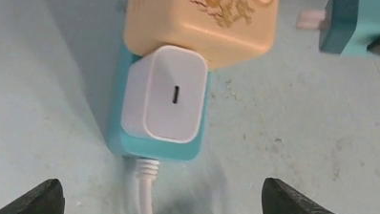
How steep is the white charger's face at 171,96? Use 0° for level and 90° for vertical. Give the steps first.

Normal (right, down, forward): x=0.40, y=-0.05, z=-0.92
Up: x=0.40, y=-0.11, z=-0.91
Result: 3 degrees

